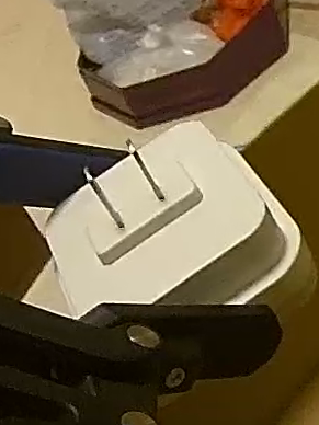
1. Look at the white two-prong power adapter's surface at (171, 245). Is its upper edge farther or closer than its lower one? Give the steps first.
Normal (right, down, forward): (-0.39, -0.65, -0.65)
Result: farther
